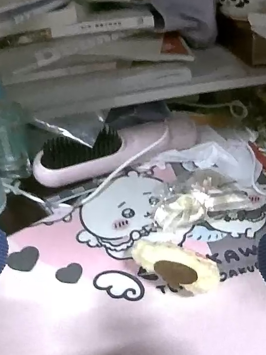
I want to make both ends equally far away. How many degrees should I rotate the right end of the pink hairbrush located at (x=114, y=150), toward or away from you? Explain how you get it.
Ends: right (x=195, y=126); left (x=33, y=173)
Axis, left to right (right, down, forward): [0.88, -0.30, 0.38]
Result: turn it 22 deg toward me
